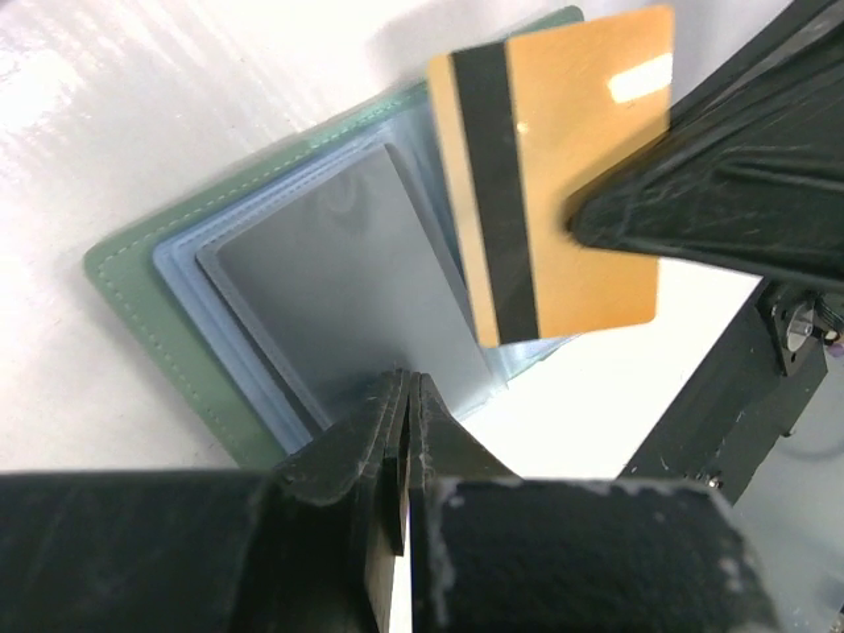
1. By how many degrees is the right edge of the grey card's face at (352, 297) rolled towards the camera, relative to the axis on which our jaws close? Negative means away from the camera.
-32
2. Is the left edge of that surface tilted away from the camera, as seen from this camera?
nope
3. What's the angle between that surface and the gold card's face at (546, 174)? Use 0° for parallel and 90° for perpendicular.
37 degrees
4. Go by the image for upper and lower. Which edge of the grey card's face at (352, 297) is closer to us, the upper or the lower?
the upper edge
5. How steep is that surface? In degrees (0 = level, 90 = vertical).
1 degree
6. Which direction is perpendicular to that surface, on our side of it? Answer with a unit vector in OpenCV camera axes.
x=0.51, y=0.23, z=-0.83
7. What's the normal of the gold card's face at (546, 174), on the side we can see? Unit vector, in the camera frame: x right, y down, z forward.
x=-0.05, y=0.53, z=-0.85
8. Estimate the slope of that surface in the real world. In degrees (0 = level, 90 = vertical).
37 degrees
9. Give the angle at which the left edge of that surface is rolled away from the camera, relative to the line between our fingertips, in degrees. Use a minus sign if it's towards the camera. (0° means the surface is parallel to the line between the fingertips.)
1
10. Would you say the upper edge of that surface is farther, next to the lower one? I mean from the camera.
nope
